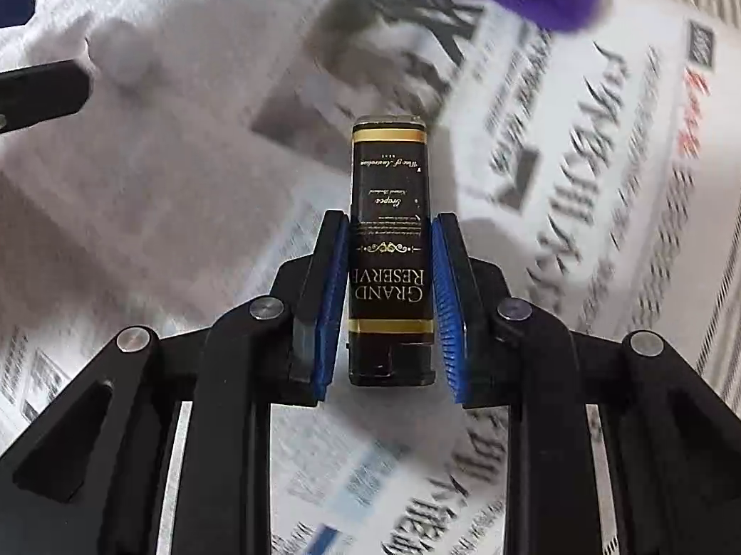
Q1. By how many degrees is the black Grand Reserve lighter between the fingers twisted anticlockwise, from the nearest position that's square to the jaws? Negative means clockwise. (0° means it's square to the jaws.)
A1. 2

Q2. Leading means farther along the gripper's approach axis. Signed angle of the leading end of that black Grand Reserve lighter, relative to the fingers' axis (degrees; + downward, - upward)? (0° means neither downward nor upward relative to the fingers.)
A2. -49

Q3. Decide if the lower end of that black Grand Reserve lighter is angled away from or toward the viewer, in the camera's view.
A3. Toward the viewer

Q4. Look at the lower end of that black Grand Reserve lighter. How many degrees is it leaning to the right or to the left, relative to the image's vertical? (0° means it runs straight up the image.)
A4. 1° to the right

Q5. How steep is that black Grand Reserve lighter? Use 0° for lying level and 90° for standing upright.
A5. 1°

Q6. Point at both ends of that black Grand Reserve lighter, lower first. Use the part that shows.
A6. (394, 386) and (389, 116)

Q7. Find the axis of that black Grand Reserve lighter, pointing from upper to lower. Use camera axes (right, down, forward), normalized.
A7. (0.01, 1.00, -0.09)

